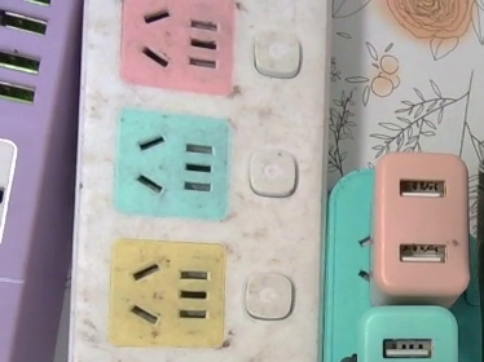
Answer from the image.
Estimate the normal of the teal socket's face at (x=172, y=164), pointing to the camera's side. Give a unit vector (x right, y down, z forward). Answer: x=-0.04, y=-0.27, z=-0.96
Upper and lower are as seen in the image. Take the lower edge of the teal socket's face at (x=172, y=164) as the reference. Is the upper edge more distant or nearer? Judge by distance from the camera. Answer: more distant
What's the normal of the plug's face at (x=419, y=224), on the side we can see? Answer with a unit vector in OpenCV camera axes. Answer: x=-0.23, y=-0.37, z=-0.90
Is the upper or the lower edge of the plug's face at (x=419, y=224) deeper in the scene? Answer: upper
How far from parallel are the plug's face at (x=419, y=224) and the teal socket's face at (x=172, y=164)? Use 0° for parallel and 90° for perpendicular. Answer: 13°
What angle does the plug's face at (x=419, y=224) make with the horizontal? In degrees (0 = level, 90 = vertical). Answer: 13°
